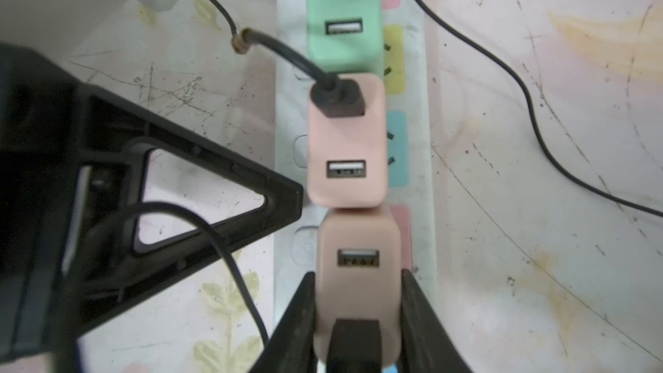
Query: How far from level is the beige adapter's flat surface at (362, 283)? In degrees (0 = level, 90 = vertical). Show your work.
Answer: Normal (right, down, forward): (-0.15, 0.04, -0.99)
Up: (-0.15, 0.06, -0.99)
Result: 1°.
